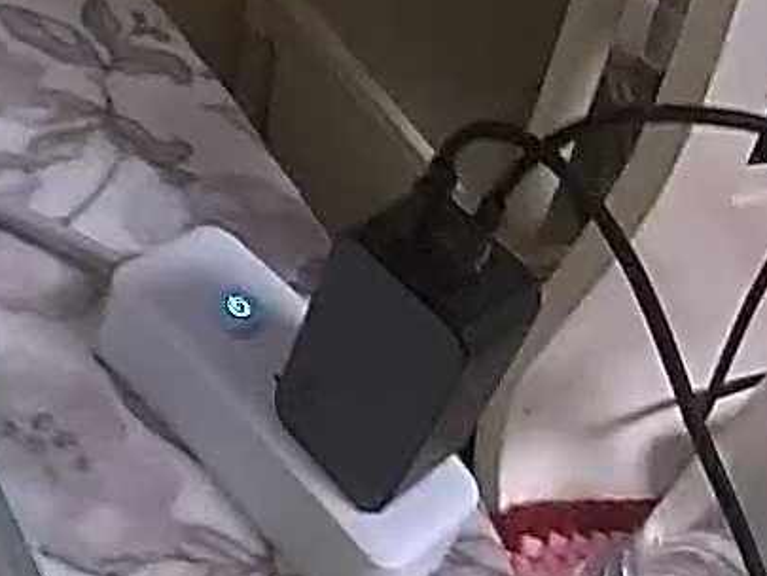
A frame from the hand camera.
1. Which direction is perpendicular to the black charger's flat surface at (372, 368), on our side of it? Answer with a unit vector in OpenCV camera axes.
(-0.58, 0.38, -0.72)
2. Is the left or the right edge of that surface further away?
the left edge
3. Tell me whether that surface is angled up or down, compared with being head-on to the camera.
down
